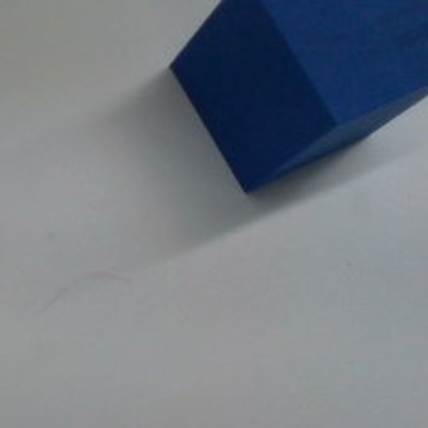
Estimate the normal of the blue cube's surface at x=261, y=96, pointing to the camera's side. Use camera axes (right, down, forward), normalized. x=-0.69, y=0.36, z=-0.63
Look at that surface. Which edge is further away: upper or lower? Lower
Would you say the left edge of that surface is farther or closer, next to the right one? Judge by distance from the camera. Farther
